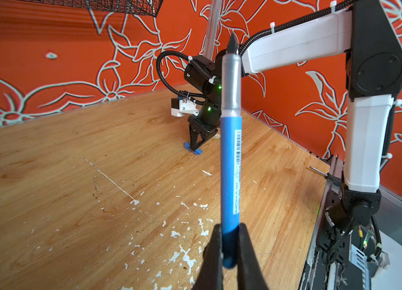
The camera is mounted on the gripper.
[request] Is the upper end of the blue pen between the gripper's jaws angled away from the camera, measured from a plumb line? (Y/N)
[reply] Y
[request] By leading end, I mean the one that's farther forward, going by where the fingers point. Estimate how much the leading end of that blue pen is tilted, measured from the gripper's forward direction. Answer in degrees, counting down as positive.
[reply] -68
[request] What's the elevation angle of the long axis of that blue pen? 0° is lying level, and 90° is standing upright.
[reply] 53°
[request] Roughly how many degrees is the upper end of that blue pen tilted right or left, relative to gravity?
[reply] Left by 23°
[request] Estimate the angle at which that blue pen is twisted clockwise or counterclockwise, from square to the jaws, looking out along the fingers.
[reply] Clockwise by 1°
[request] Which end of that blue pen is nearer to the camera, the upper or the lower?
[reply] The upper end
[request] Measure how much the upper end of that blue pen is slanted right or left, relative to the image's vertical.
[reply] Right by 1°
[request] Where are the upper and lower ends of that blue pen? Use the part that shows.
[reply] (233, 33) and (229, 268)
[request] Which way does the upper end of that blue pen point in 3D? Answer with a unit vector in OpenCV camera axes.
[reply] [0.00, -0.99, -0.12]
